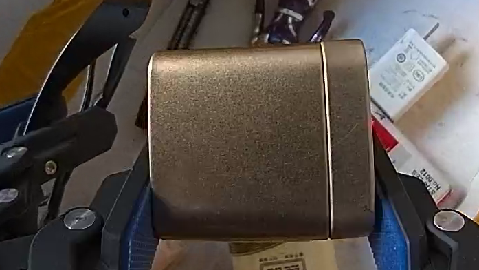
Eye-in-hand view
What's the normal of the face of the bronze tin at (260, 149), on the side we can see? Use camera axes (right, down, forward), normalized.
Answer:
(-0.16, 0.02, -0.99)
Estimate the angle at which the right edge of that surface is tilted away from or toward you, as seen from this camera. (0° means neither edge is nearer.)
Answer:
Toward by 7 degrees.
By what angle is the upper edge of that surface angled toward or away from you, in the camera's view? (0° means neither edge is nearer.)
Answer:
Toward by 3 degrees.
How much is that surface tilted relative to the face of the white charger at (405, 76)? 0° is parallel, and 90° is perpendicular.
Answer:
9 degrees.
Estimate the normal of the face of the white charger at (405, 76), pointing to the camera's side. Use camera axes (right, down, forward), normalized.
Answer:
(-0.31, -0.04, -0.95)
